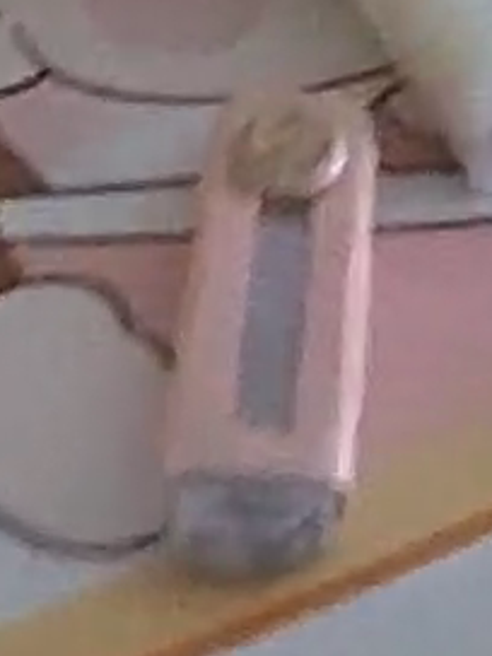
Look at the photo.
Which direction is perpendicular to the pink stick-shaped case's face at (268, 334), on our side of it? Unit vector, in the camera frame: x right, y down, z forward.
x=0.04, y=-0.57, z=-0.82
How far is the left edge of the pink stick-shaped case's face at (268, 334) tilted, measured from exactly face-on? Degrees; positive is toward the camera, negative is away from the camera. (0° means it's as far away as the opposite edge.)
3
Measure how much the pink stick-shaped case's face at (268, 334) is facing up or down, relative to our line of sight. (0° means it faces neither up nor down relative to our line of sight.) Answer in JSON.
{"direction": "up", "degrees": 35}
